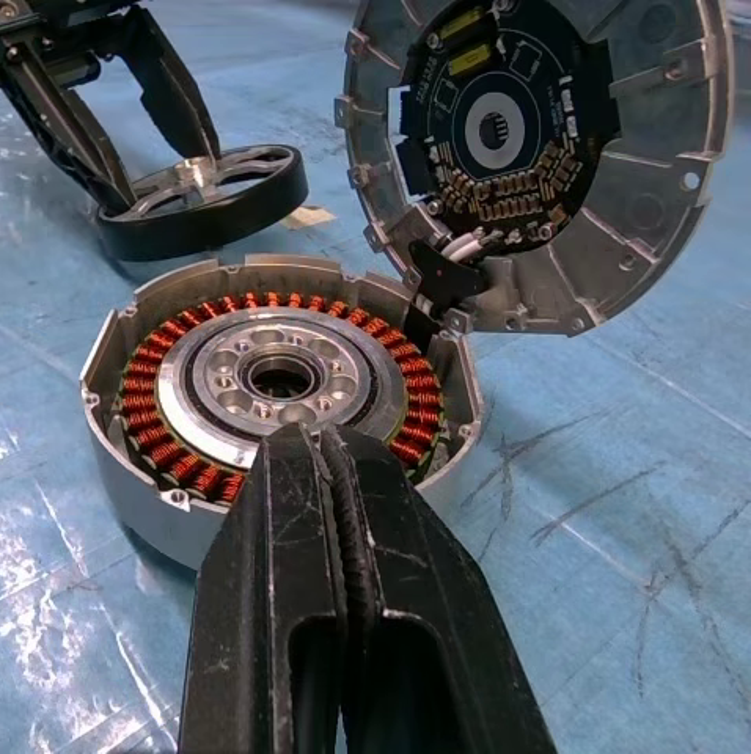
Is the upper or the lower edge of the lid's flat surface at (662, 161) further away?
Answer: lower
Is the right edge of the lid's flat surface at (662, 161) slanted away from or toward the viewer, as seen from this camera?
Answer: toward
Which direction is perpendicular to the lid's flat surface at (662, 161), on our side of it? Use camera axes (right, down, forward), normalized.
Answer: [-0.82, 0.31, -0.49]
